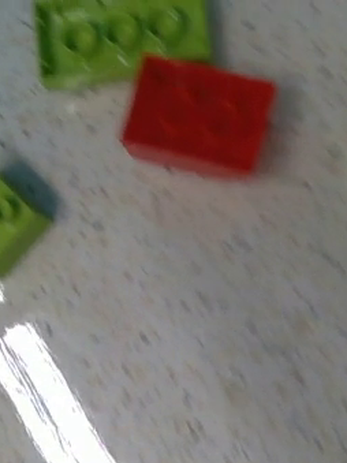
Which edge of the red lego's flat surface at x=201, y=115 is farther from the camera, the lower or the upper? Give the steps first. Normal (right, down, forward): x=-0.15, y=-0.18, z=-0.97
Result: Upper.
